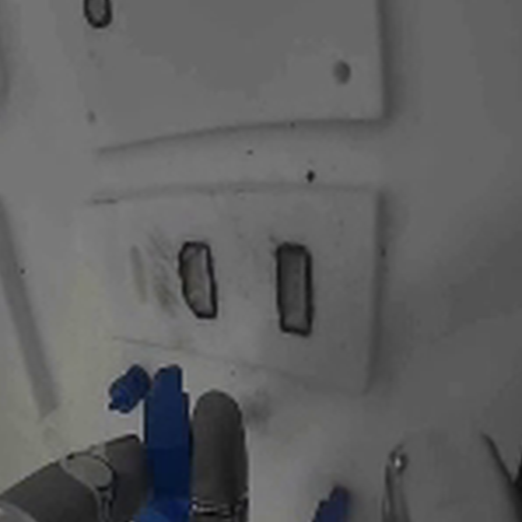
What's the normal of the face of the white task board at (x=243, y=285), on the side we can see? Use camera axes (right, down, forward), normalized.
(-0.45, 0.31, -0.84)
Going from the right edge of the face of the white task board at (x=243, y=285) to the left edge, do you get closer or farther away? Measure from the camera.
Farther away
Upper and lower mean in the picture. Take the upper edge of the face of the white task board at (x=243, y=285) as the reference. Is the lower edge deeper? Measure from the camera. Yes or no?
Yes
